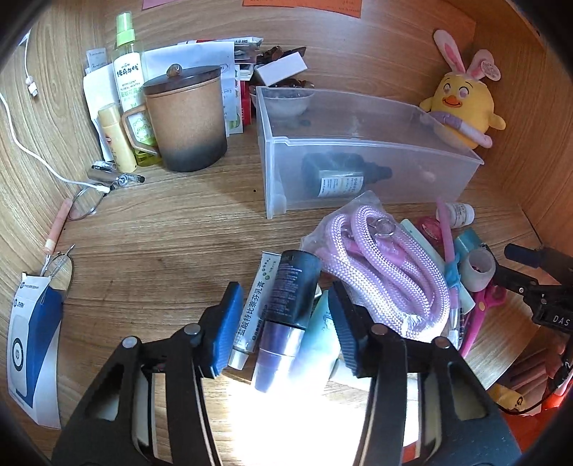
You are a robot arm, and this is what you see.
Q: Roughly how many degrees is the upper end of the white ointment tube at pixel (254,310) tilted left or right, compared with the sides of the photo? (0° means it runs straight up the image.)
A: right by 17°
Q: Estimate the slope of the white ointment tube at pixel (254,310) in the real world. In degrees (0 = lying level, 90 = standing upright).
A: 5°
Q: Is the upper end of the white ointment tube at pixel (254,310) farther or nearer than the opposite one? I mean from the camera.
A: farther
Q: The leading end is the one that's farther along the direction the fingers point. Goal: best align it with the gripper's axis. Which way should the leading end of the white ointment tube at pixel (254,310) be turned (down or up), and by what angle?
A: turn it down by 41°
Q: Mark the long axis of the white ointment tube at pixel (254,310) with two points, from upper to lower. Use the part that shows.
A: (273,251) and (236,369)
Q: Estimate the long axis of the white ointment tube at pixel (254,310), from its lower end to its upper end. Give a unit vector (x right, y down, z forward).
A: [0.24, -0.80, 0.54]
